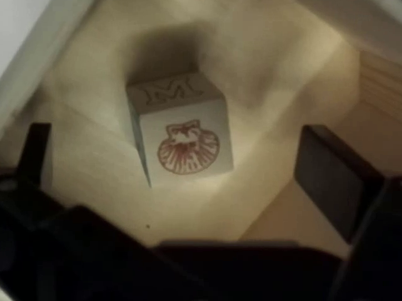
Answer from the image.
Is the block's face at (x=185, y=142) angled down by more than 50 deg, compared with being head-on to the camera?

No.

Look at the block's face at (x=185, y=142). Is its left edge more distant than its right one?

No.

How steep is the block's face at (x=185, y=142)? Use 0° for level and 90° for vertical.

2 deg.

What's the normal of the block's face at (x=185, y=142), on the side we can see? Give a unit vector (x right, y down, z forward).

x=0.26, y=0.44, z=-0.86

